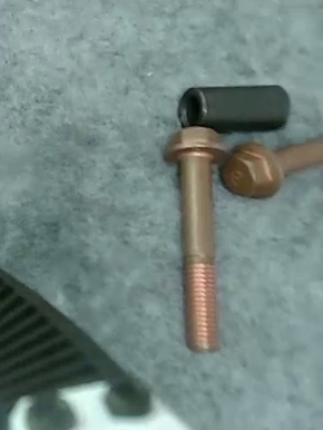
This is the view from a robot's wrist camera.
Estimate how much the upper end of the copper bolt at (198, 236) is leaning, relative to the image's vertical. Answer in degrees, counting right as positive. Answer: -3
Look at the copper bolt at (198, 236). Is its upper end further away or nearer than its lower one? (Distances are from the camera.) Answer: Further away.
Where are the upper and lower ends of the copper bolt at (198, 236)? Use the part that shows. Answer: (192, 127) and (203, 352)
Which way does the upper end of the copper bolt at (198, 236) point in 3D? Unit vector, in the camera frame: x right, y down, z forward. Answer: x=0.00, y=-0.96, z=0.26
